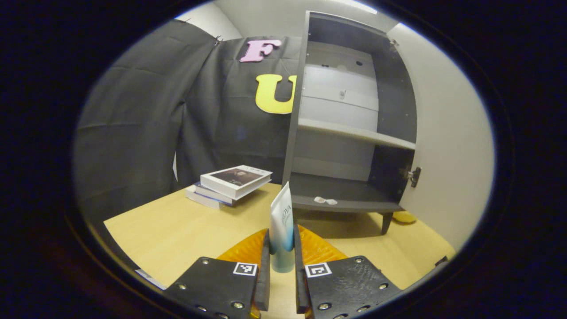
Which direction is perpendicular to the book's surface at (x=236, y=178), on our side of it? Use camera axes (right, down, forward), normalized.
(0.19, -0.97, -0.17)

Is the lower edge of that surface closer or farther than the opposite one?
closer

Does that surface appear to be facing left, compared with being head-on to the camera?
no

